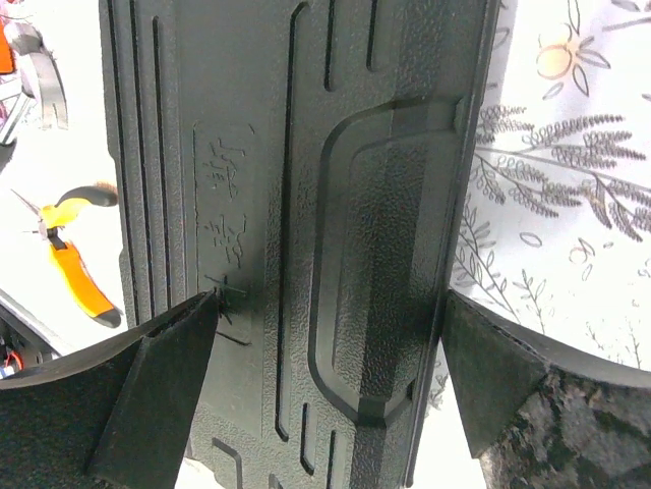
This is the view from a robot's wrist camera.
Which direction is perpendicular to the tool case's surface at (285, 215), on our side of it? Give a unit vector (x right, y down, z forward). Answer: (-0.56, 0.22, -0.80)
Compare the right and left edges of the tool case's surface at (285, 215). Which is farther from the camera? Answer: left
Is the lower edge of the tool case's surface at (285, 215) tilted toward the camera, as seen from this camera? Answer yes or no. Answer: no
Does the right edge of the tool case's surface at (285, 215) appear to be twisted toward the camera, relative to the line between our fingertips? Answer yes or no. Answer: yes
